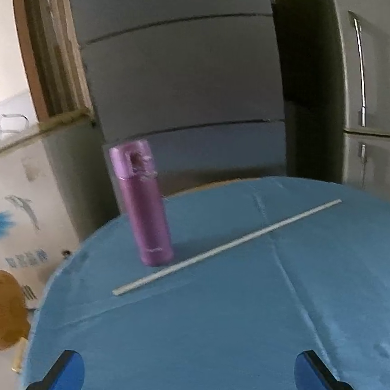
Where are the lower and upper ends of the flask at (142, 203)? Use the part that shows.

(158, 266) and (128, 141)

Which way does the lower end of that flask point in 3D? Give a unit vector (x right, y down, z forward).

(0.12, 0.91, 0.40)

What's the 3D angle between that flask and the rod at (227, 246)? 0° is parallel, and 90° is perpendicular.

90°

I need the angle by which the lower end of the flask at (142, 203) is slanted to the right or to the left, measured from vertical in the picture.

right by 13°

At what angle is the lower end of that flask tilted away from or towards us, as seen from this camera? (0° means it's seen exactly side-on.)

away by 25°

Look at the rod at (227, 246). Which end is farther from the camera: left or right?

right

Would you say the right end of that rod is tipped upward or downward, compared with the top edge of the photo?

up

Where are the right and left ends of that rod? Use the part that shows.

(341, 200) and (112, 294)

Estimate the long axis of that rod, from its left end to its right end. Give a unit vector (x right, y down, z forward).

(0.88, -0.29, 0.38)

